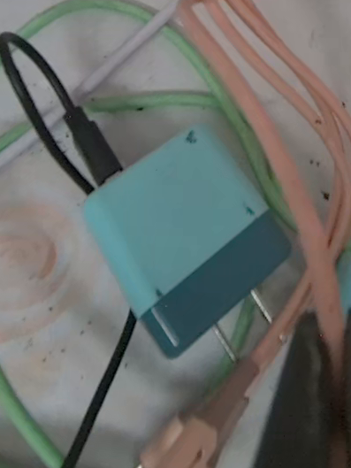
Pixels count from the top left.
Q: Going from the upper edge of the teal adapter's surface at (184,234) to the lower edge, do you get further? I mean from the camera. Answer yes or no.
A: No
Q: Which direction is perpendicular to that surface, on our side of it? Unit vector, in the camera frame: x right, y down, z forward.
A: [0.01, -0.16, -0.99]
